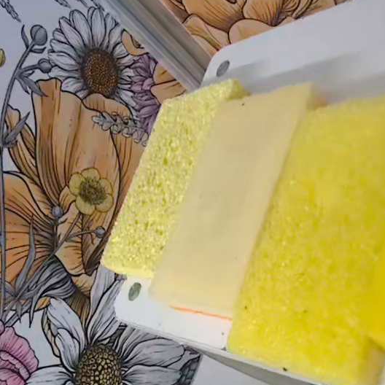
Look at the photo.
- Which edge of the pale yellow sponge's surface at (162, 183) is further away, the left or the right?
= Left.
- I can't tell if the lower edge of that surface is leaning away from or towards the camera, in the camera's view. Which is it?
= Towards.
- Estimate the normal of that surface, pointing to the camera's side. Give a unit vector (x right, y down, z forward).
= [-0.69, -0.50, -0.52]
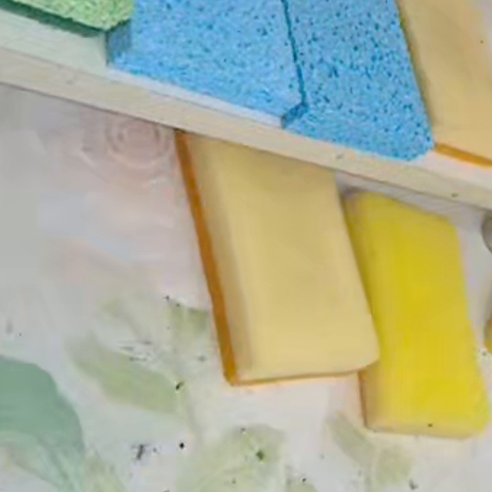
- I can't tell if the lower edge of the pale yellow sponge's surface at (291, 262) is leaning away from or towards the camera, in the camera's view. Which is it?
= Towards.
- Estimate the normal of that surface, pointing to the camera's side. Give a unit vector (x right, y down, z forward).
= [0.59, -0.42, -0.70]
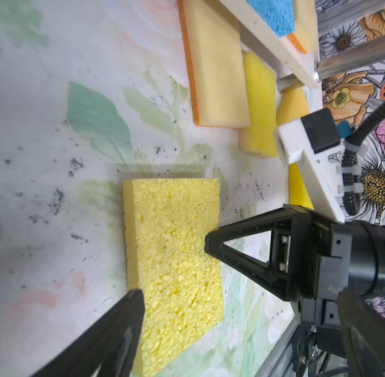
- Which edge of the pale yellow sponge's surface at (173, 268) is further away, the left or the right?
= Right.
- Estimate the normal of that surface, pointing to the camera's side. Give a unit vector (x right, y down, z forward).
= [0.64, -0.01, -0.77]
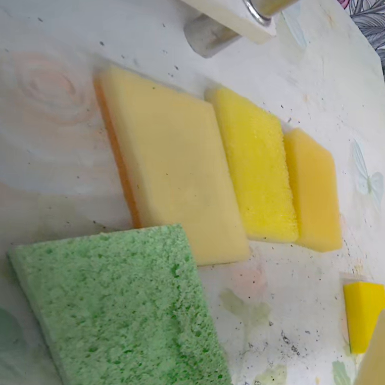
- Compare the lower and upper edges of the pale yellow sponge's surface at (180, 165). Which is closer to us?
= Lower.
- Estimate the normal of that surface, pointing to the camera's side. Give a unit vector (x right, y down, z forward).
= [0.58, -0.29, -0.76]
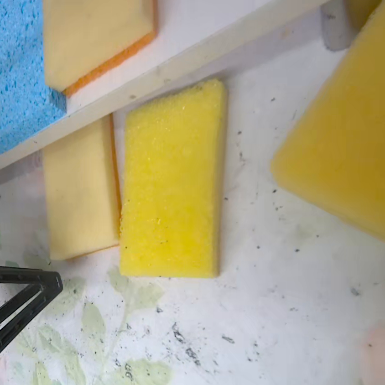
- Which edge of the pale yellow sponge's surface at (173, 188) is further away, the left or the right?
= Left.
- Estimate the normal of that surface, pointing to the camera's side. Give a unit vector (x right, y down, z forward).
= [-0.40, -0.26, -0.88]
